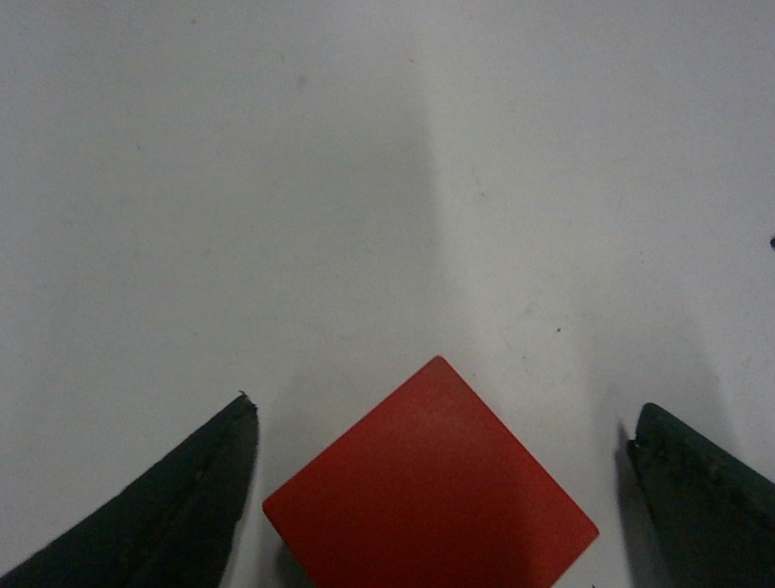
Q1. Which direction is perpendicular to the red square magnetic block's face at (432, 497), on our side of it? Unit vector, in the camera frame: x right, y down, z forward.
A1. (-0.01, -0.38, -0.92)

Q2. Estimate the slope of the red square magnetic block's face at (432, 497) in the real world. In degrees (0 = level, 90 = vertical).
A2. 1 deg

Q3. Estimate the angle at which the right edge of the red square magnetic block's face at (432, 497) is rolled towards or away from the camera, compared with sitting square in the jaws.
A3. away by 1 deg

